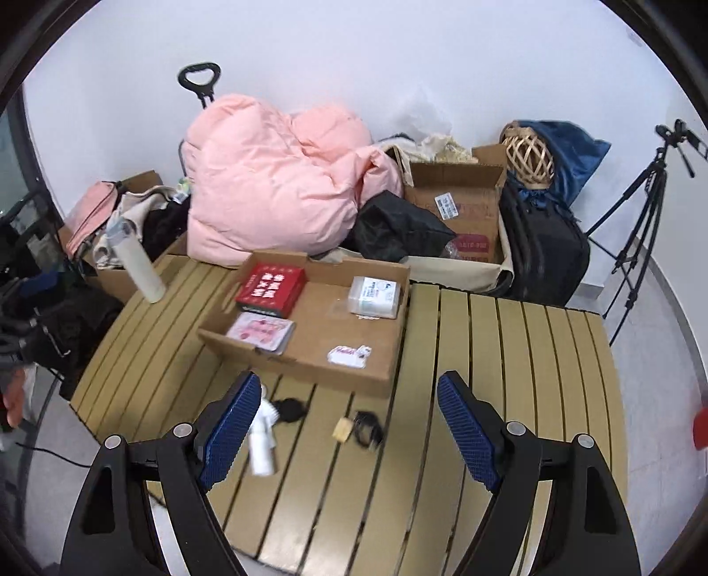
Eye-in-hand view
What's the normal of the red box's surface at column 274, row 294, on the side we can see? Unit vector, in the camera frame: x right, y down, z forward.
[-0.07, -0.68, -0.73]
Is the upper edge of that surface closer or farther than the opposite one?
farther
